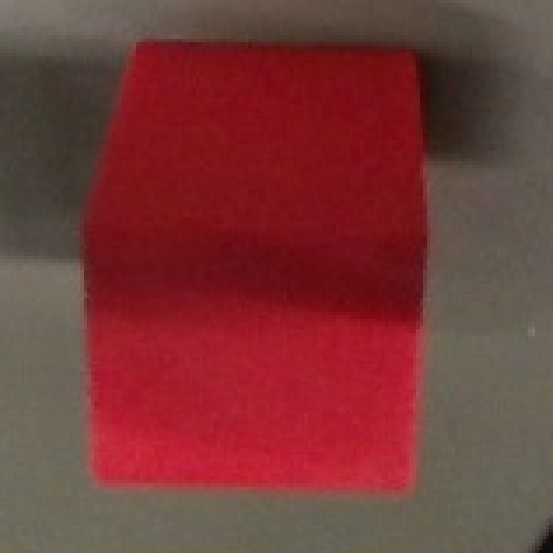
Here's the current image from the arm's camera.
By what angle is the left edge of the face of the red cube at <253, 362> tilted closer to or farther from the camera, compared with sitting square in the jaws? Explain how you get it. Normal (right, down, forward): (-0.07, 0.59, -0.80)
Line between the fingertips: (1.00, -0.01, -0.07)
Result: 1 degree farther
